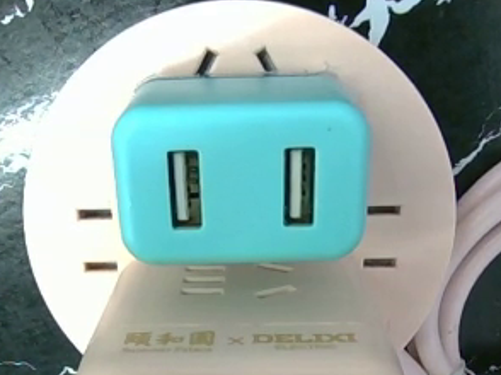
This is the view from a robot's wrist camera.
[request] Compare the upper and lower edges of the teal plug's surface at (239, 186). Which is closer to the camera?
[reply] Upper
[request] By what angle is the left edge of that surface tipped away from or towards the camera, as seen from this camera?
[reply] 4° towards
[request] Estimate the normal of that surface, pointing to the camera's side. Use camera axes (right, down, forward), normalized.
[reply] x=0.08, y=0.19, z=-0.98
